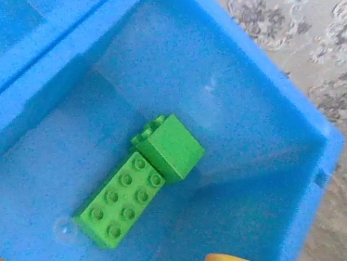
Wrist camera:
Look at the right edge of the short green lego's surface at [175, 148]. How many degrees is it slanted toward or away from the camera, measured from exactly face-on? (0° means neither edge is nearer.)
33 deg away from the camera
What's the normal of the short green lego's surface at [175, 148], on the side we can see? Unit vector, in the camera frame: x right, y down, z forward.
x=0.52, y=-0.26, z=-0.81
